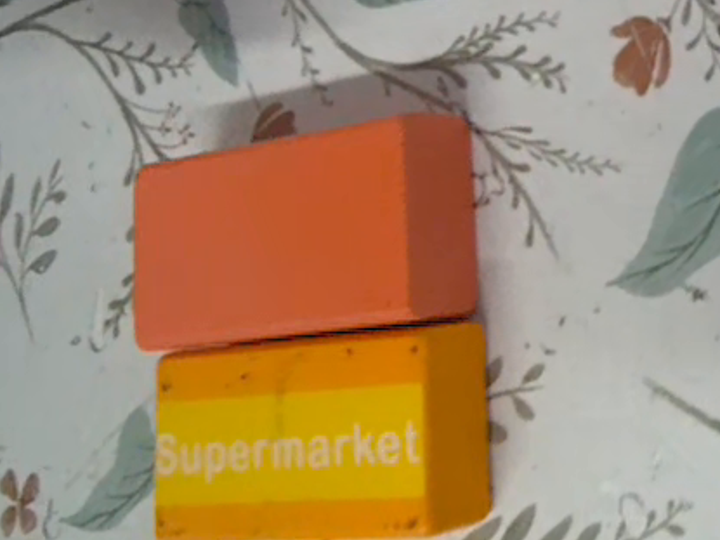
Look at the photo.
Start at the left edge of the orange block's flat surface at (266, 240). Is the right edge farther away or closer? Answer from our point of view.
Closer
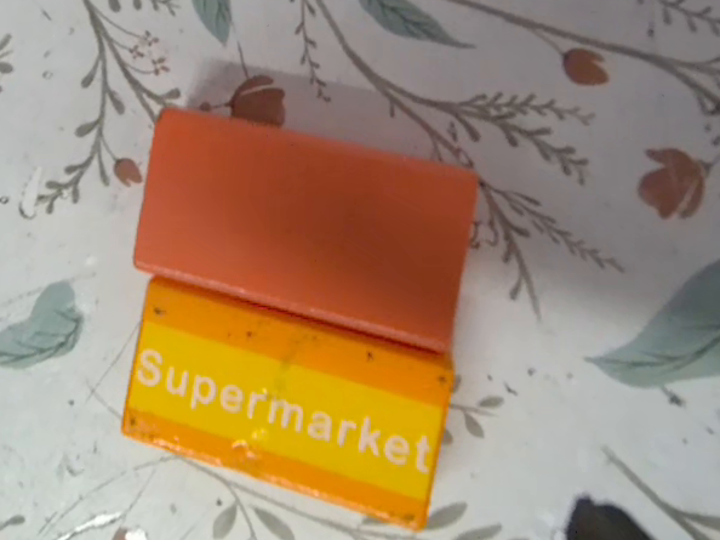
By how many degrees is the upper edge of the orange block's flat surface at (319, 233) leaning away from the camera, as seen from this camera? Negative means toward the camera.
-7
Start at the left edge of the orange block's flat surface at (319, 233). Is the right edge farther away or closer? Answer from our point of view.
Closer
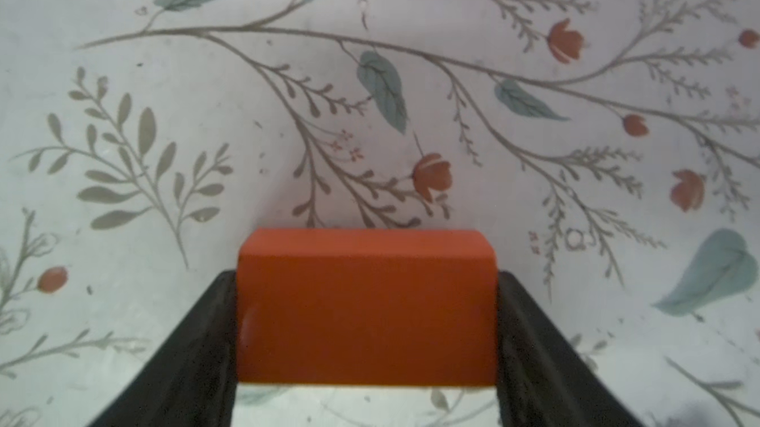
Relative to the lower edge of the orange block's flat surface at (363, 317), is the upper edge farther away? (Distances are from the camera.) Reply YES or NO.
NO
